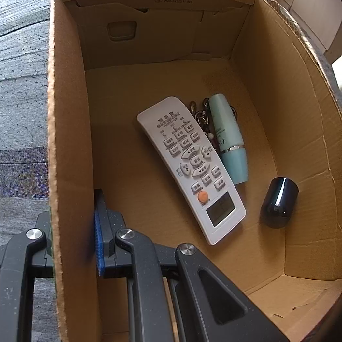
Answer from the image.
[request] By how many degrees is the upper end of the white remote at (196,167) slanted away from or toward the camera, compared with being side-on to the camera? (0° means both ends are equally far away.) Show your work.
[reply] Ends: upper (155,102); lower (229,236)
Axis, lower to upper (right, down, forward): [-0.51, -0.86, -0.01]
Result: 4° toward.
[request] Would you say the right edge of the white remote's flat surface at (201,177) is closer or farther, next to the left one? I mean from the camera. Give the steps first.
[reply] Normal (right, down, forward): [0.28, -0.15, -0.95]
Result: Farther.
